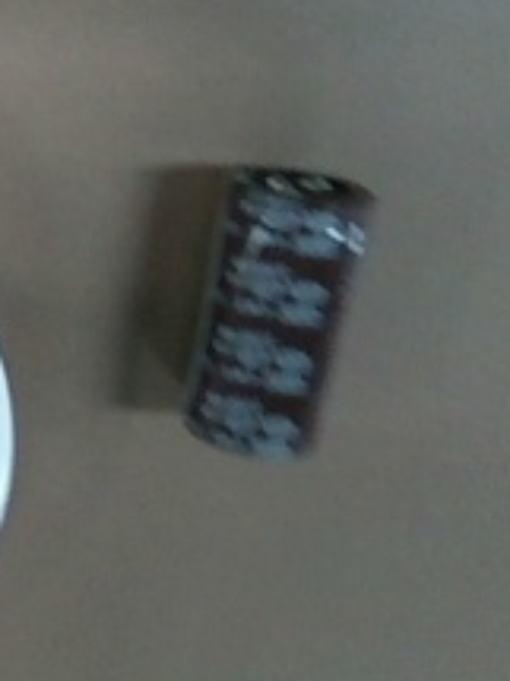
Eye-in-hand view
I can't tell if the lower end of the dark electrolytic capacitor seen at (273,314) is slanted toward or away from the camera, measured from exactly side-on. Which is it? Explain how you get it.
Ends: lower (235,452); upper (311,173)
Axis, upper to lower (right, down, forward): (-0.23, 0.92, 0.33)
Result: Away from the camera
